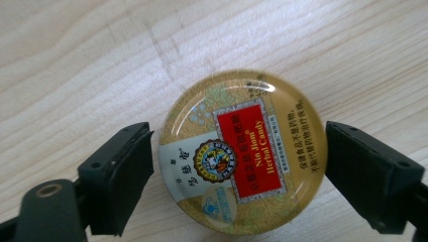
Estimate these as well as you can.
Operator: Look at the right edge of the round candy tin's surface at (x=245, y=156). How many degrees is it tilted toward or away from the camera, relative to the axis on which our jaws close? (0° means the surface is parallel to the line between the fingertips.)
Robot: toward the camera by 1°
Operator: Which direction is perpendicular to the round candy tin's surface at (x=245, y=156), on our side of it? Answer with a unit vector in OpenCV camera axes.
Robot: (-0.03, 0.06, -1.00)
